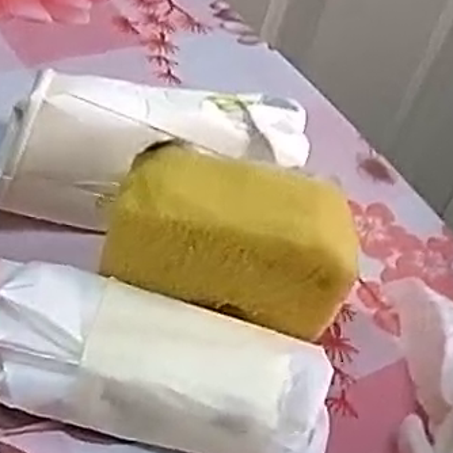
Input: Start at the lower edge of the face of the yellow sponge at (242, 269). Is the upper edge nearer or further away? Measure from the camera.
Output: nearer
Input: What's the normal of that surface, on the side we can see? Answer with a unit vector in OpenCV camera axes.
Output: (-0.04, 0.63, -0.77)
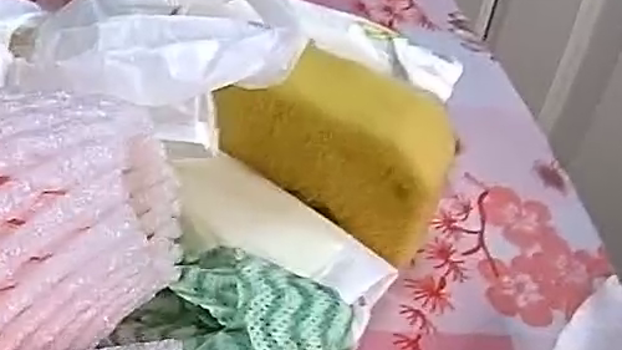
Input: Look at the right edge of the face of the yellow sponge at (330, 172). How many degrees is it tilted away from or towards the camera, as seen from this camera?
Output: 26 degrees towards the camera
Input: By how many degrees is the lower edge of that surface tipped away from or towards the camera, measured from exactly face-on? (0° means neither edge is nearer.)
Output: 29 degrees away from the camera
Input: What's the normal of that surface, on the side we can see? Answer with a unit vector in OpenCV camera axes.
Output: (-0.41, 0.44, -0.80)
